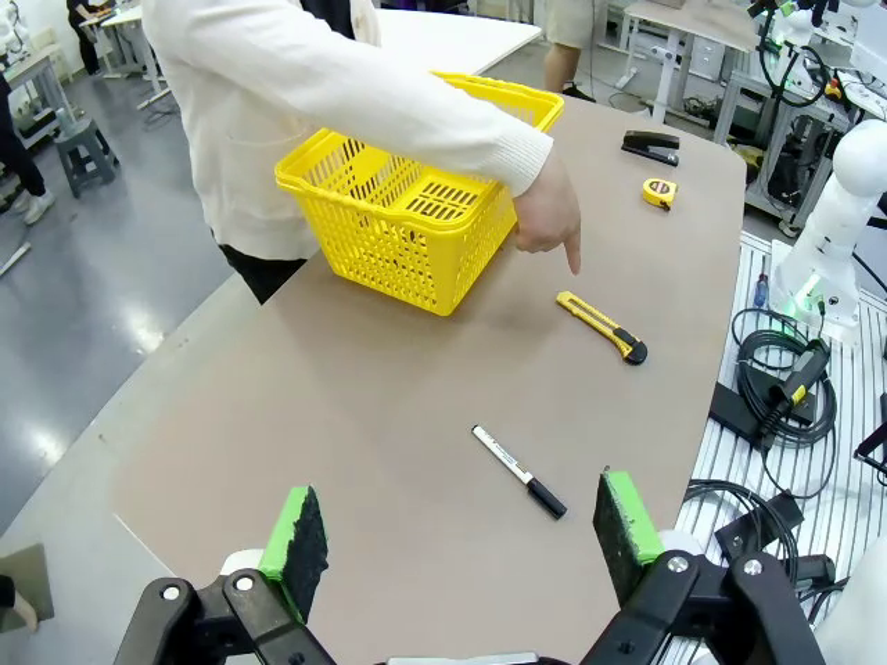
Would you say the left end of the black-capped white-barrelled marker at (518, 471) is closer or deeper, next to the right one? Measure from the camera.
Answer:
Deeper.
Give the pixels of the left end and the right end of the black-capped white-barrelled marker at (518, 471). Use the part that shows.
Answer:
(474, 426) and (562, 515)
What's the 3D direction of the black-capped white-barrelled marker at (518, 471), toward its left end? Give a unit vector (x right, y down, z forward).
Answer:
[-0.62, -0.57, 0.54]
